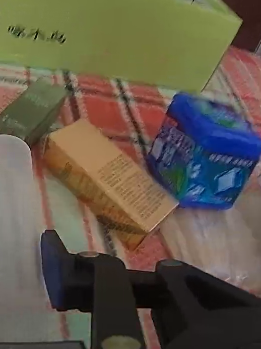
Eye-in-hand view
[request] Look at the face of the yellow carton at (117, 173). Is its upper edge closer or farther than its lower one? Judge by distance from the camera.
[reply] farther
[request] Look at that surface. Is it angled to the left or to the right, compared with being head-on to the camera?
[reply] to the right
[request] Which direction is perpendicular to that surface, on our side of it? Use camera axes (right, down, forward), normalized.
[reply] [0.33, -0.59, -0.74]
